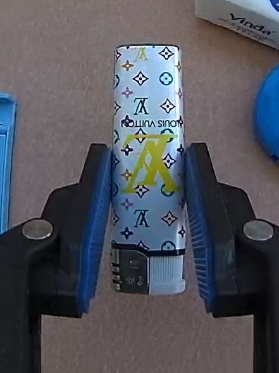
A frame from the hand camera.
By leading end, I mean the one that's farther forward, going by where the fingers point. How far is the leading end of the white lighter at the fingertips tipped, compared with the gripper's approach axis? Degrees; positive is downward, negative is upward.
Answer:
-51
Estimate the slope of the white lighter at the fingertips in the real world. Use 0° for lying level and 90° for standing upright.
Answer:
1 degree
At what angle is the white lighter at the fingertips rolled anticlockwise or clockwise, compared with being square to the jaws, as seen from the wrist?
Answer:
Anticlockwise by 3 degrees
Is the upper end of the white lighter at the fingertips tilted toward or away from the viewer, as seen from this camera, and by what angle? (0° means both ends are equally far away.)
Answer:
Away by 8 degrees
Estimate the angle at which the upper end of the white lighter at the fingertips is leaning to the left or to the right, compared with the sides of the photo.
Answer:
Left by 2 degrees
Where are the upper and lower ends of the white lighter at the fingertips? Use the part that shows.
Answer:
column 143, row 44 and column 152, row 295
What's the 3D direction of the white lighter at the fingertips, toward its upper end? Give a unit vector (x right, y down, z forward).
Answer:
(-0.03, -1.00, 0.08)
